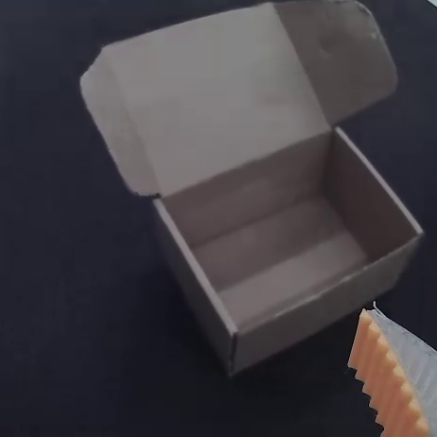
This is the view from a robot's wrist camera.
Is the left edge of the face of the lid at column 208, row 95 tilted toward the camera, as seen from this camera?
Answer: yep
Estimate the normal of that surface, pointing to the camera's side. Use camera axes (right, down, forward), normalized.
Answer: x=0.29, y=0.00, z=-0.96
